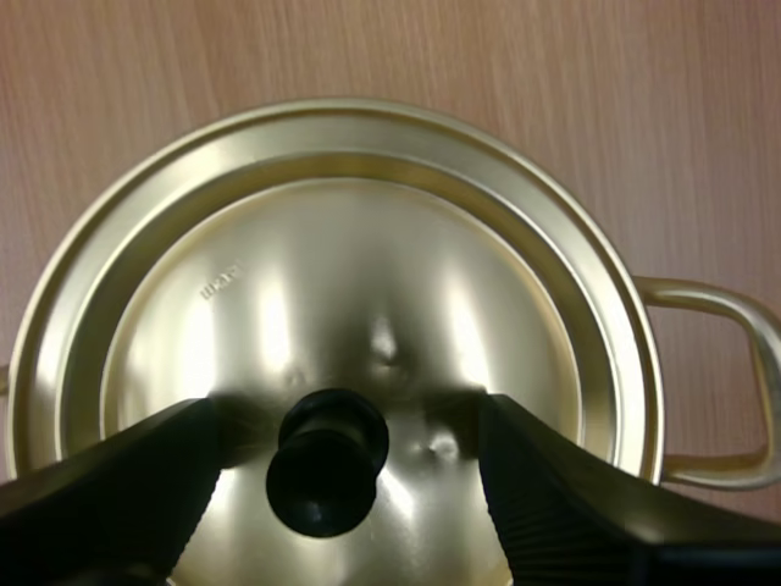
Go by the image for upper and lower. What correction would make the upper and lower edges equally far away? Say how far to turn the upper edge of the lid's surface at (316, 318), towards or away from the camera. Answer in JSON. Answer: {"turn": "away", "degrees": 5}
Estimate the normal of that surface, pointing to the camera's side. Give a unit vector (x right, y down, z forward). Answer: [0.00, 0.04, -1.00]
